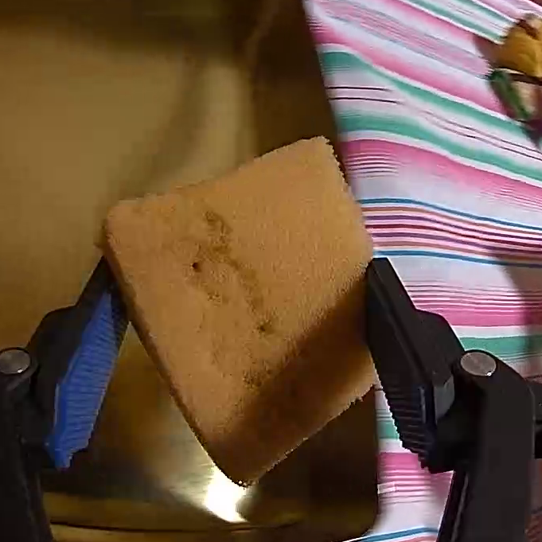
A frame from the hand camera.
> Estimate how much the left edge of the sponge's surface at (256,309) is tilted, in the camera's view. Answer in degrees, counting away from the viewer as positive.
-14
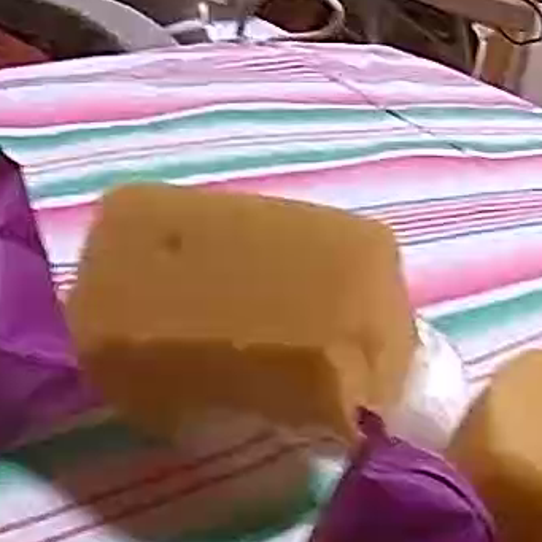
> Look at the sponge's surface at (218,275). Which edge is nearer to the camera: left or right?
the right edge
